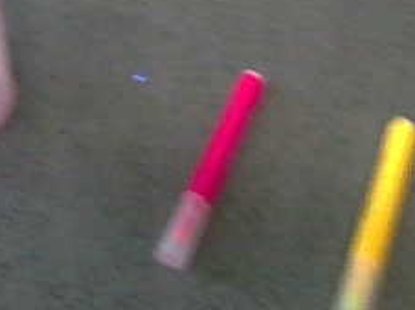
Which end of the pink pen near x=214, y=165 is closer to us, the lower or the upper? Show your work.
Ends: upper x=255, y=72; lower x=169, y=267
Axis, lower to upper (right, down, forward): (0.36, -0.74, 0.57)
Result: Lower.

